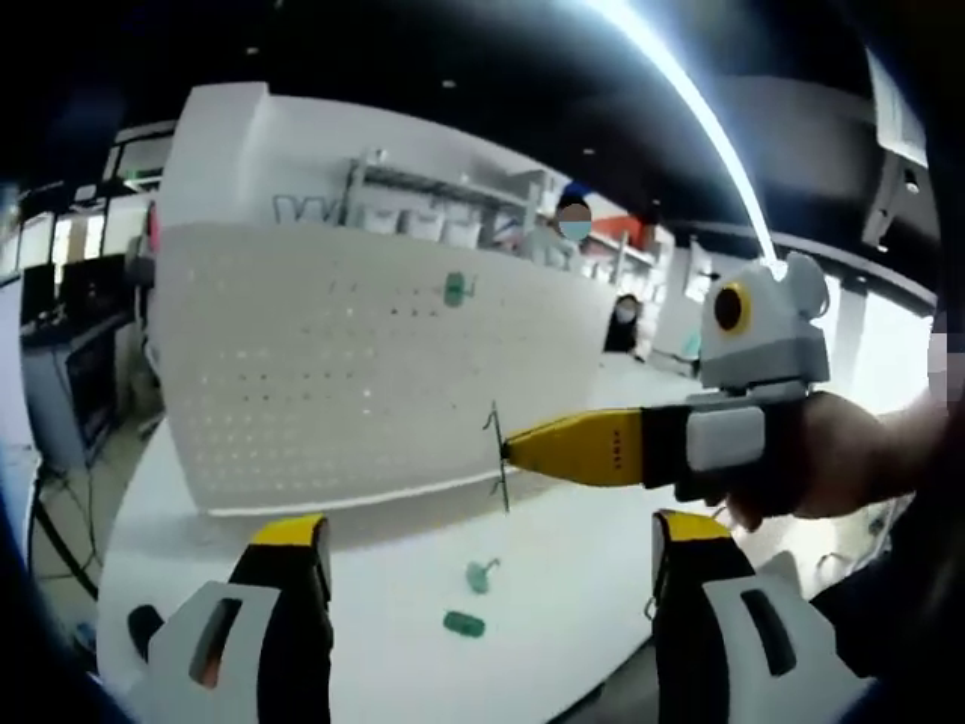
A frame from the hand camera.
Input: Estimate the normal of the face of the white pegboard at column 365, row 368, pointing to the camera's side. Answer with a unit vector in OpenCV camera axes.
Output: x=0.54, y=0.31, z=-0.78
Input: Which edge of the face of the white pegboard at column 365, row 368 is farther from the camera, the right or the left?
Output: the right edge
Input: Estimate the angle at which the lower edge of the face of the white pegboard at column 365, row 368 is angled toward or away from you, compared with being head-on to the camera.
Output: away from me by 20 degrees
